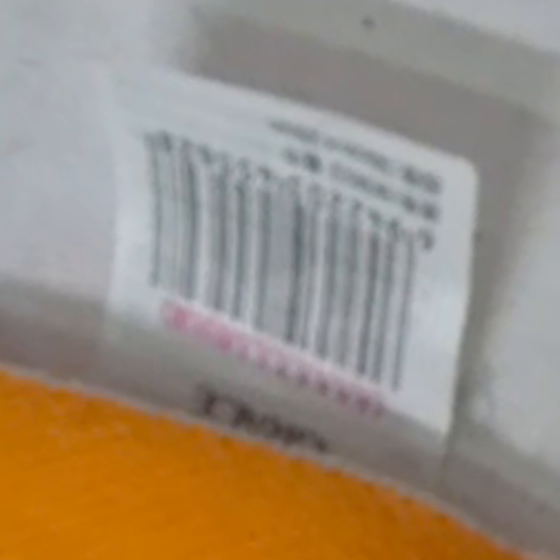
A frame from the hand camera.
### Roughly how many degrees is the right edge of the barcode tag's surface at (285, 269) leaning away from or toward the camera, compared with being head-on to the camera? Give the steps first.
Normal (right, down, forward): [-0.49, 0.07, -0.87]
Result: Toward the camera by 29 degrees.

